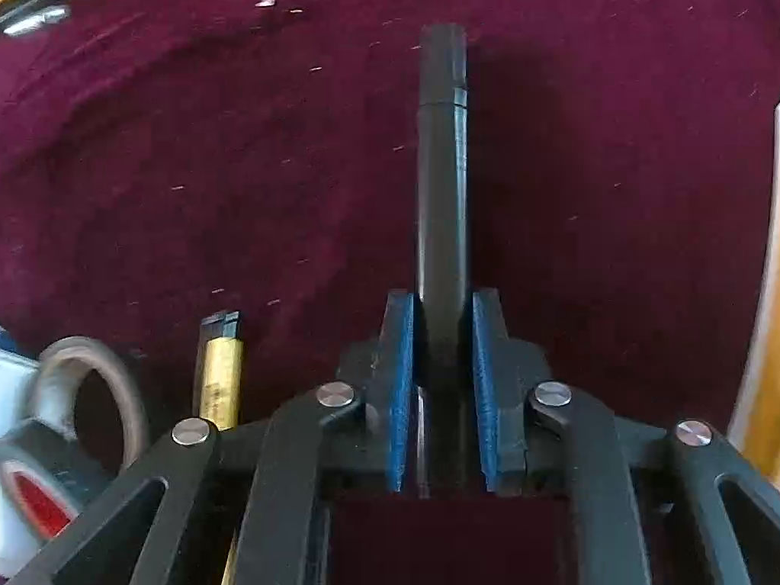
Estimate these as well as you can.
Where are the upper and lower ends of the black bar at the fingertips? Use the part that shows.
443,25 and 443,489
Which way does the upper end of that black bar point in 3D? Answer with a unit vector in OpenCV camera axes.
x=0.04, y=-0.98, z=0.20
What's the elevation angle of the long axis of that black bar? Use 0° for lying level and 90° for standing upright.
0°.
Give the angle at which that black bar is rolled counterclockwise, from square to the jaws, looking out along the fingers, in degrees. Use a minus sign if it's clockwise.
0
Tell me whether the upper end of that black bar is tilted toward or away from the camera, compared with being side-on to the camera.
Away from the camera.
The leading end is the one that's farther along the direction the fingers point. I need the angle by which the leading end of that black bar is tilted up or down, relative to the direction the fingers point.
Up by 50°.
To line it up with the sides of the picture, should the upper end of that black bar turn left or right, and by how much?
0°.
